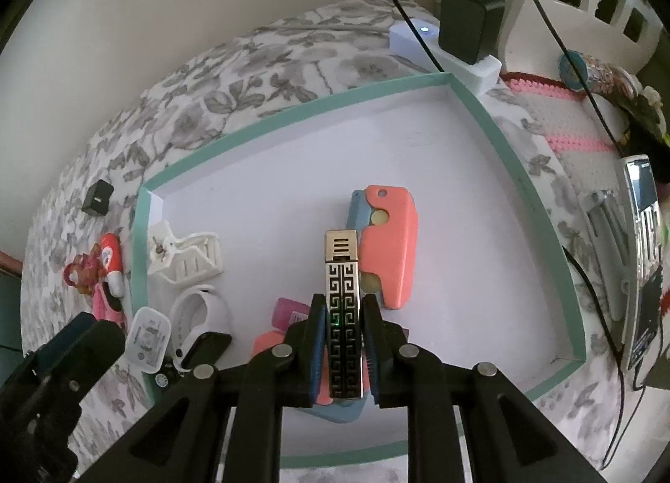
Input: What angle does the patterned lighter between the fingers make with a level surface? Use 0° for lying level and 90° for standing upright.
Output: 4 degrees
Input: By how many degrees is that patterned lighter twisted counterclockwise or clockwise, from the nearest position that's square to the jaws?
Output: Counterclockwise by 2 degrees
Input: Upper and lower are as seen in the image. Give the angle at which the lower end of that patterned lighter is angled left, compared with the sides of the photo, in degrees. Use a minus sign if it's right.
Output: -1
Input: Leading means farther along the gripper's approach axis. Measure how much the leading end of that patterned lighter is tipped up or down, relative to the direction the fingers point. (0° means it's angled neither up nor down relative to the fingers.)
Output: Up by 60 degrees
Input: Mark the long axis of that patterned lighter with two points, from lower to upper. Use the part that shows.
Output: [345, 400] and [341, 230]
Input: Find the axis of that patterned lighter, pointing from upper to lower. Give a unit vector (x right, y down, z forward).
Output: (0.02, 0.97, -0.23)
